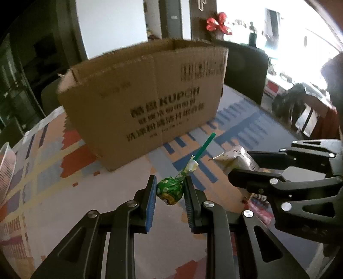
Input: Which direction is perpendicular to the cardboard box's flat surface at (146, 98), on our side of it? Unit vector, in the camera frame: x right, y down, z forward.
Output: x=0.52, y=0.65, z=-0.56
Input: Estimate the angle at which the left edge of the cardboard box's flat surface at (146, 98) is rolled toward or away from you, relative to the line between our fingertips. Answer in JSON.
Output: {"direction": "toward", "degrees": 31}
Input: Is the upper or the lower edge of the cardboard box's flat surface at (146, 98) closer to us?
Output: the upper edge
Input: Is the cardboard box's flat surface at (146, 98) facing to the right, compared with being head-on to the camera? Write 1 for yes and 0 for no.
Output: 1
